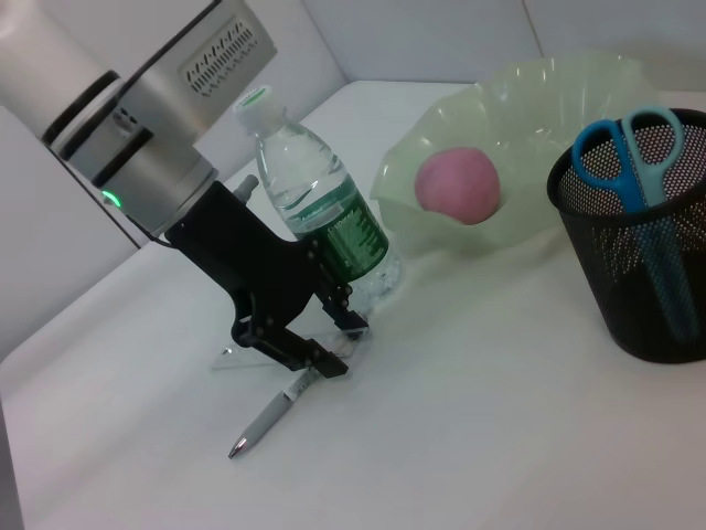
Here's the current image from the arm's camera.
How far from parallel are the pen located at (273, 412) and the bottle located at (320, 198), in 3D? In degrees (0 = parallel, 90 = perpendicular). 89°
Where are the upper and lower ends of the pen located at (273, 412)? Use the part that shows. (315, 369) and (229, 458)
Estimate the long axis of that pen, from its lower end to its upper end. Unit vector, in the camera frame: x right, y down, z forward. [0.69, -0.68, 0.26]
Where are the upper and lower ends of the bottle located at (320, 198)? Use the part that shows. (244, 96) and (393, 294)
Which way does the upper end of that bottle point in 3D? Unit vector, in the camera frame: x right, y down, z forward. [-0.57, -0.74, -0.35]
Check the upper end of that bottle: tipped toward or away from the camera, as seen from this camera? Toward the camera
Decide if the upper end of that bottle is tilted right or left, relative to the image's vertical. Left
